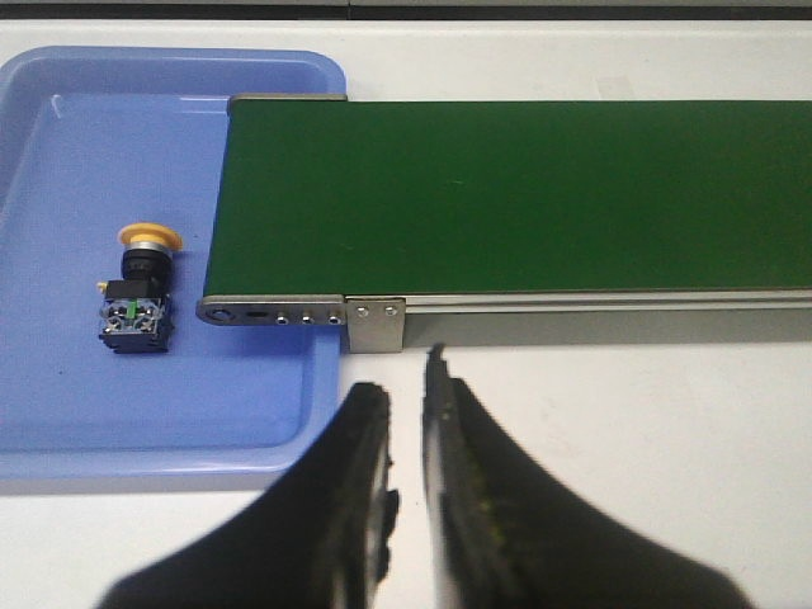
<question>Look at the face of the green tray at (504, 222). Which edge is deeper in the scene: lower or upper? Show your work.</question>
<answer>Normal (right, down, forward): (0.02, -0.48, -0.88)
Result: the upper edge</answer>
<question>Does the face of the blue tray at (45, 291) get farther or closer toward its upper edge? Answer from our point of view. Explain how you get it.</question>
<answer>Normal (right, down, forward): (0.03, -0.47, -0.88)
Result: farther</answer>
